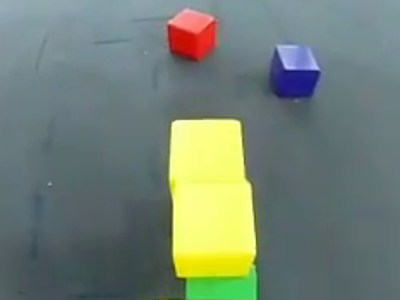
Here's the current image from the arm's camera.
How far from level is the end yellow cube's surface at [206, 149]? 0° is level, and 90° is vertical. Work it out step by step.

Normal (right, down, forward): [-0.01, -0.55, -0.83]
Up: [-0.01, -0.57, -0.82]
Result: 1°

